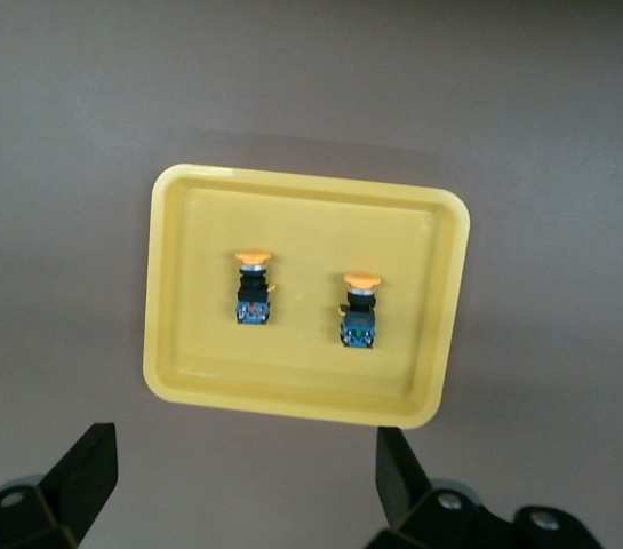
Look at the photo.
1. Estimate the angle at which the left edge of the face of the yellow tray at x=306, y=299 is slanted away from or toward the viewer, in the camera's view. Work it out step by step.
Normal (right, down, forward): (0.01, 0.15, -0.99)
Result: 0 deg
